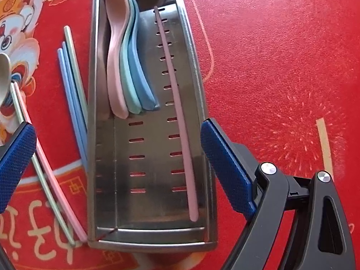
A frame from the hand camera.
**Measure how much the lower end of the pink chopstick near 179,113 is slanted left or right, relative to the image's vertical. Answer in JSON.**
{"direction": "right", "degrees": 10}

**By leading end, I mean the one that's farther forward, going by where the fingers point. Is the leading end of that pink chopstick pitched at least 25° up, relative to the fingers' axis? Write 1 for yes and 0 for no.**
1

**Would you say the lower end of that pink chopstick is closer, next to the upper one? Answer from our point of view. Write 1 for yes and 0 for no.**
1

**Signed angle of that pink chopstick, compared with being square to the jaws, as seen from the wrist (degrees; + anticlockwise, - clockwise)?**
6

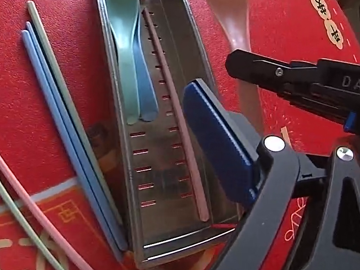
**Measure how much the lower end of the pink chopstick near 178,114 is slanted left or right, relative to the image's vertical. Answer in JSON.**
{"direction": "right", "degrees": 16}

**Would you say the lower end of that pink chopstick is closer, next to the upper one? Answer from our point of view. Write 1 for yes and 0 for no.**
1

